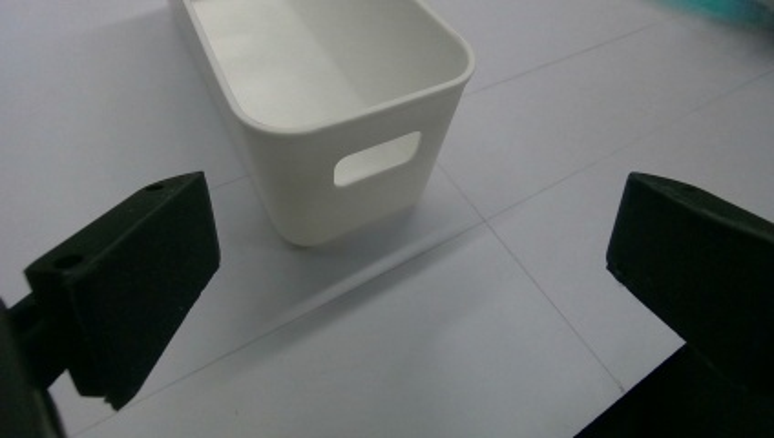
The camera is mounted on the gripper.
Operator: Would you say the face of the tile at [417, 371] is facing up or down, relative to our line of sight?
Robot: Up
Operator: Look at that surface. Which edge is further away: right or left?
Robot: The right edge
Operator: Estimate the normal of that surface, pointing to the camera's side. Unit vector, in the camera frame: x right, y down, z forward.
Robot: [0.09, -0.53, -0.84]
